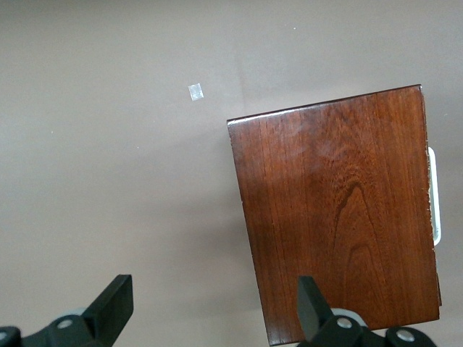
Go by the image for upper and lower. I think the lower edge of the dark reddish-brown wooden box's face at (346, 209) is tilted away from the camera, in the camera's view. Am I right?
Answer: yes
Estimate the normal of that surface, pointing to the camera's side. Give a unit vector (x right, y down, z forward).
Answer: x=-0.01, y=0.15, z=-0.99
